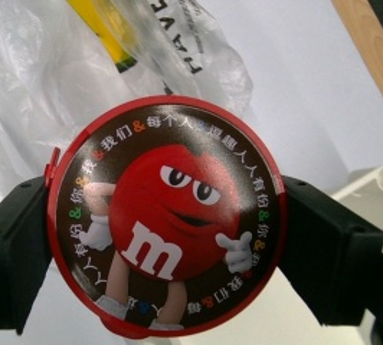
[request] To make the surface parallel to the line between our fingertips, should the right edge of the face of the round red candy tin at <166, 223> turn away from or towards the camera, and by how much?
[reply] 0°
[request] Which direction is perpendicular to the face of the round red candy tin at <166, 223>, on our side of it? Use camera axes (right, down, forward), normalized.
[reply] [0.19, 0.05, -0.98]
